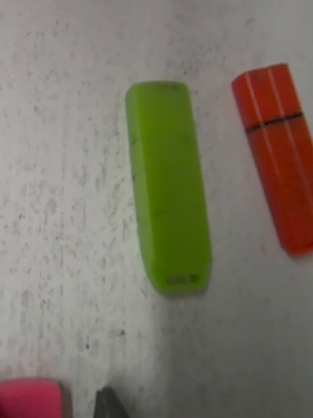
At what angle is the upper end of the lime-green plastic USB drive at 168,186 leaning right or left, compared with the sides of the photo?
Left by 6 degrees.
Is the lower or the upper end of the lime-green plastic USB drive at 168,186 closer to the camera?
Lower.
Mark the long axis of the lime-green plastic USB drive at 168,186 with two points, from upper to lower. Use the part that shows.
156,78 and 180,293
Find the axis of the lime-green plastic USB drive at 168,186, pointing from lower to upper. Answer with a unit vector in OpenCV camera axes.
[-0.10, -0.99, 0.10]
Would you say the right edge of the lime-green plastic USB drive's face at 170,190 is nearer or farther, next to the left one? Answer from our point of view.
Farther.
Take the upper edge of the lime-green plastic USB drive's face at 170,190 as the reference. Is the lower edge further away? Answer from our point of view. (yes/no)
No.
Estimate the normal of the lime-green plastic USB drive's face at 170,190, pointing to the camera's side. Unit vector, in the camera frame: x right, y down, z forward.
[0.40, -0.13, -0.91]
